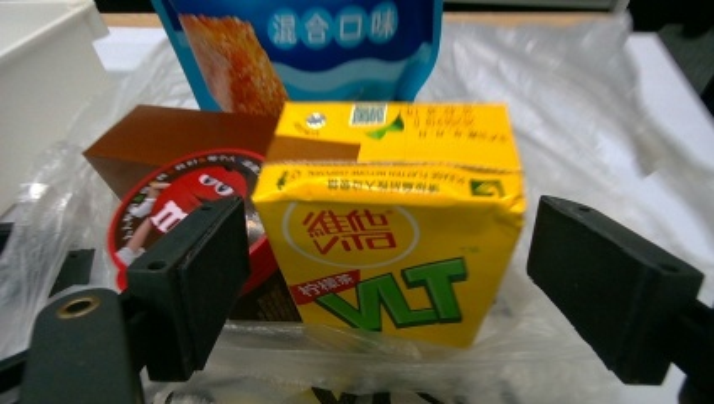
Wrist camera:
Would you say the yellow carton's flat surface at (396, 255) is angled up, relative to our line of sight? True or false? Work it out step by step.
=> Normal (right, down, forward): x=-0.13, y=0.71, z=-0.69
Result: false
